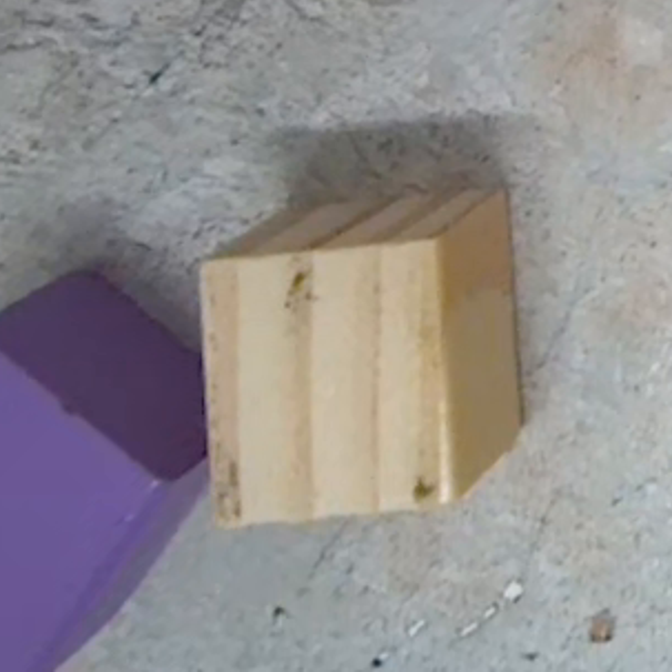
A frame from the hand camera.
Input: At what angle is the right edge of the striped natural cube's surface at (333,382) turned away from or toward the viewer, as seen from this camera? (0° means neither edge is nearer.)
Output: 35° toward the viewer.
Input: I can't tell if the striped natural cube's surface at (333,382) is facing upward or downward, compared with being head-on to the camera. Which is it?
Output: Downward.
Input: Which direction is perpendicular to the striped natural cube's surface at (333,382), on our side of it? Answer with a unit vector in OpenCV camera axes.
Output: x=-0.53, y=0.39, z=-0.75
